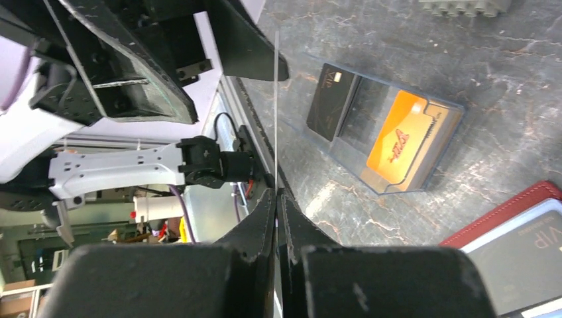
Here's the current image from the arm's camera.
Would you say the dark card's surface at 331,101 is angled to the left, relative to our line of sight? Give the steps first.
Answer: Normal (right, down, forward): (-0.84, -0.03, -0.54)
Result: Yes.
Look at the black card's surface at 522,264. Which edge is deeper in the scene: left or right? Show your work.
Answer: Normal (right, down, forward): (-0.84, -0.01, -0.54)
Result: Left.
